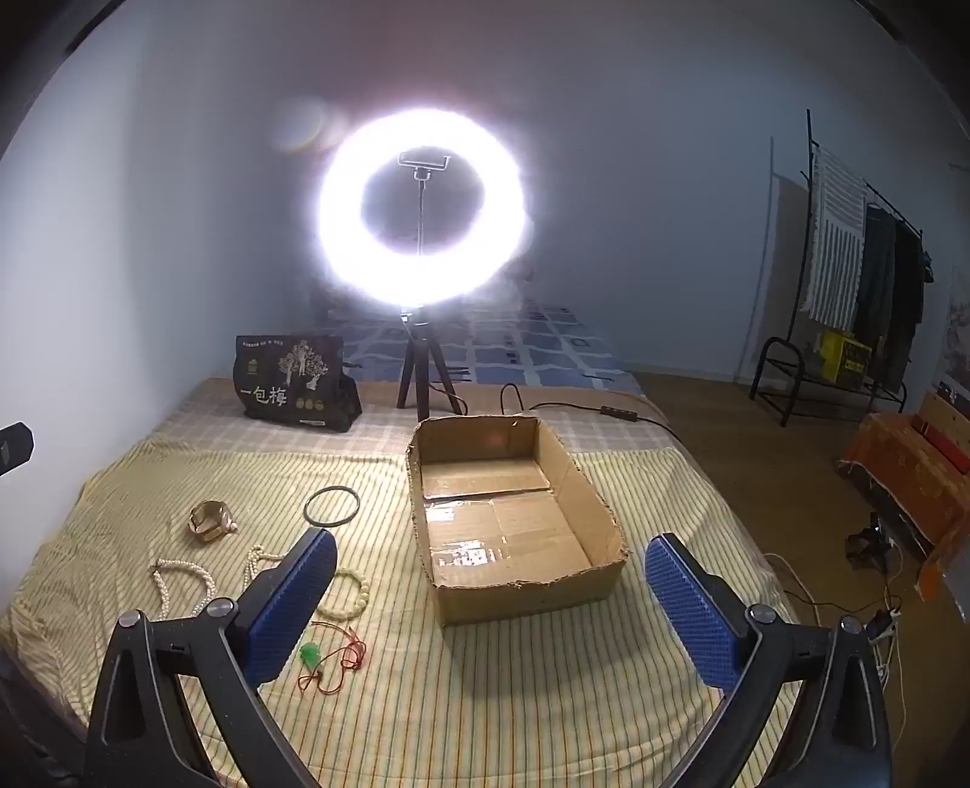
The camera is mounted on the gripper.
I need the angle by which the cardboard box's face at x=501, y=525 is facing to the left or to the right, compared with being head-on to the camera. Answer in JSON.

{"direction": "right", "degrees": 6}

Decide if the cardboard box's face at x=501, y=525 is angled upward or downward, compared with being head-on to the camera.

Up

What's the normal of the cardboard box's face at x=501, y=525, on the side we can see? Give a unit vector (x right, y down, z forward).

x=0.05, y=-0.91, z=-0.41

